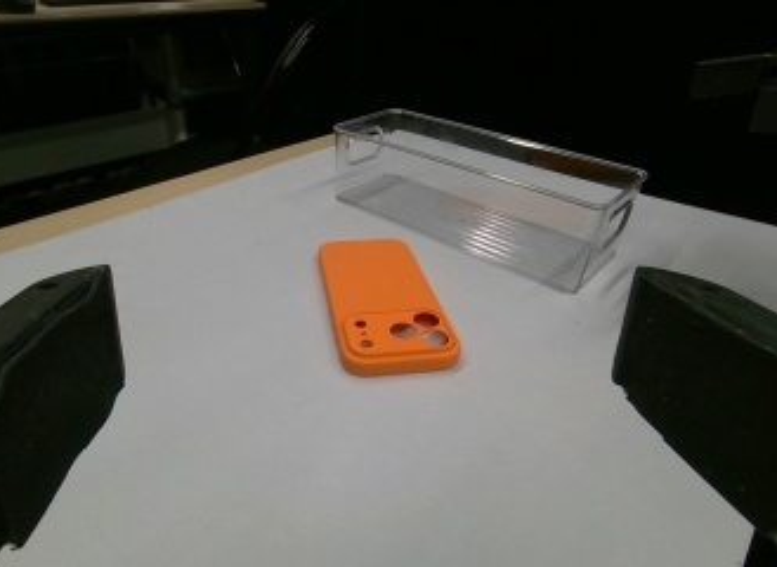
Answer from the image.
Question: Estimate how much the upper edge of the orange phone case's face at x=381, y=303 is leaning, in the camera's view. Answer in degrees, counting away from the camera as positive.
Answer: 56

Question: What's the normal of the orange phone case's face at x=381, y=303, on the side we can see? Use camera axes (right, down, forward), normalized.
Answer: [0.08, -0.85, -0.52]

